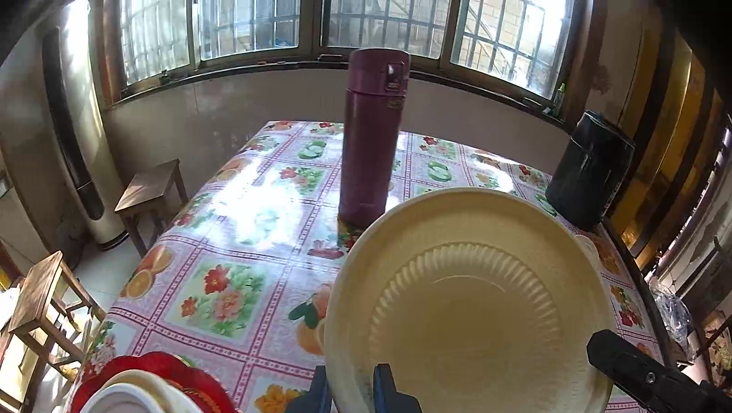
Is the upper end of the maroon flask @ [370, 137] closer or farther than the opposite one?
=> Closer
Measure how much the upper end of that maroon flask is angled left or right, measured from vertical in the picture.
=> Right by 6°
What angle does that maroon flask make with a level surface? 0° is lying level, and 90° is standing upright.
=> 88°
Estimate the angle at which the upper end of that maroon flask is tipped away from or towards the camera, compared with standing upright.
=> Towards by 2°
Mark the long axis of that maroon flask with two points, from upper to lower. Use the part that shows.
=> [380, 47] and [359, 228]
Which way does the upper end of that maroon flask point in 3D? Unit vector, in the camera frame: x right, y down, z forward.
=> [0.10, -0.80, -0.59]
